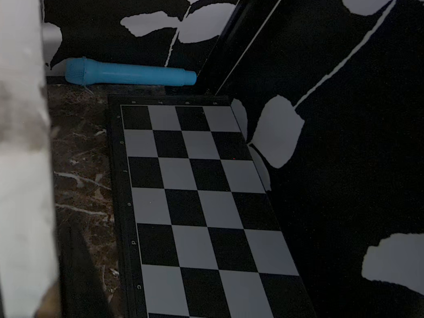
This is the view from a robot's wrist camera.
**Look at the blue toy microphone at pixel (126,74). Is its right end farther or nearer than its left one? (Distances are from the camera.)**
farther

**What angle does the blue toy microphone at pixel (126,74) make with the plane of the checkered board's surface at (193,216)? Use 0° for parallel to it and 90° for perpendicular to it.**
8°

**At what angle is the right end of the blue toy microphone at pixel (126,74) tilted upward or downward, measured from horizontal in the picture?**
4° downward

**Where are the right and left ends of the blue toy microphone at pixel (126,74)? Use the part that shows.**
(196,78) and (65,70)

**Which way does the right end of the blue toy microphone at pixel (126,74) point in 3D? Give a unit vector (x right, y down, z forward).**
[0.83, -0.01, 0.55]

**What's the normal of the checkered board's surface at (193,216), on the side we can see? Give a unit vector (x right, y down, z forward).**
[0.37, -0.43, -0.82]

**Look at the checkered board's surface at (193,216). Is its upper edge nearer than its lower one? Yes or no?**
no

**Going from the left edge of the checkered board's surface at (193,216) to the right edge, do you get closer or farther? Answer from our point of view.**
farther

